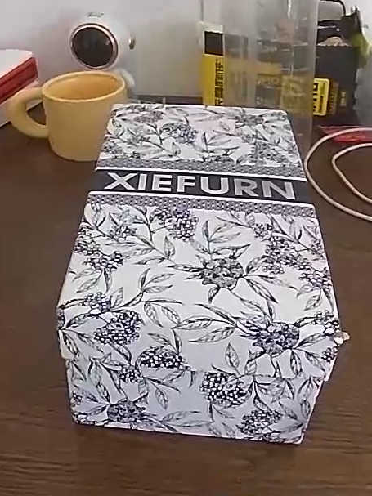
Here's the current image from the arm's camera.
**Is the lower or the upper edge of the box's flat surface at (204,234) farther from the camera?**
upper

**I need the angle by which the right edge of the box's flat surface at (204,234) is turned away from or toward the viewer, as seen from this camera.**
away by 2°

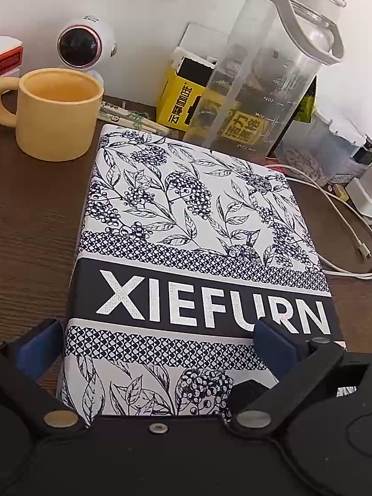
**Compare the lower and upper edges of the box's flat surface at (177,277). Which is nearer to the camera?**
lower

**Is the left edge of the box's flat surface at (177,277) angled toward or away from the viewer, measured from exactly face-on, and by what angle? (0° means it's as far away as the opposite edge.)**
toward by 22°

